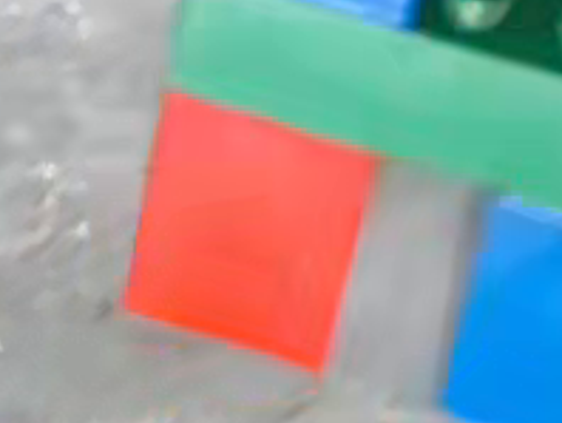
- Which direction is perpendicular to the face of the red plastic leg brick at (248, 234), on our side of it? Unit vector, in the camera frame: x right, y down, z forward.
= x=-0.20, y=0.60, z=-0.78
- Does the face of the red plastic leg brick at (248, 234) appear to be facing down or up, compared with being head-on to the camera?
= Down.
